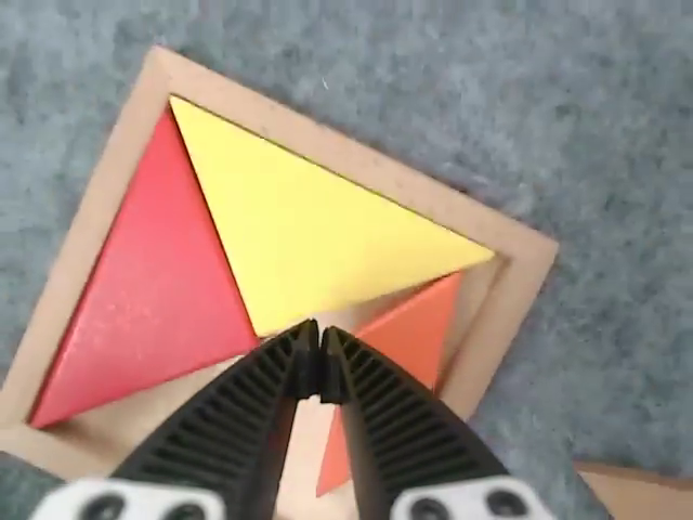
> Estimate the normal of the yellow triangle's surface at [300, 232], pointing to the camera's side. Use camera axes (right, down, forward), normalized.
x=-0.02, y=0.07, z=-1.00
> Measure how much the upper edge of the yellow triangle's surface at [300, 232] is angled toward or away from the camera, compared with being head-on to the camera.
1° toward the camera
